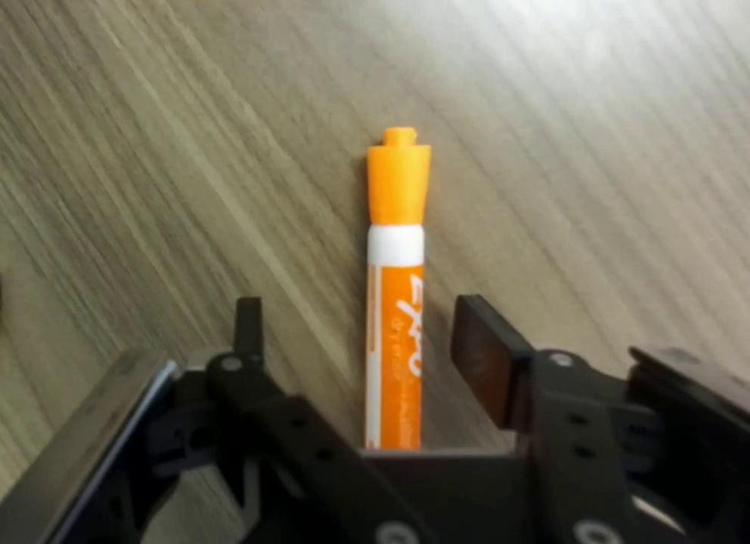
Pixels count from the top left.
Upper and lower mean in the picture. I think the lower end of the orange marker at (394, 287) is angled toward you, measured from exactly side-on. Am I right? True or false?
False

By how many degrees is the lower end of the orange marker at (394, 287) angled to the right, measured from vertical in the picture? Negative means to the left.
-1

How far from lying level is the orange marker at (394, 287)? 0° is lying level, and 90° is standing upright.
0 degrees

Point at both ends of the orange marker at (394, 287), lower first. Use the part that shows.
(391, 449) and (398, 127)

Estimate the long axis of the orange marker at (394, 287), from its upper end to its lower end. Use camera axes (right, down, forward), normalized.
(-0.02, 0.99, 0.16)

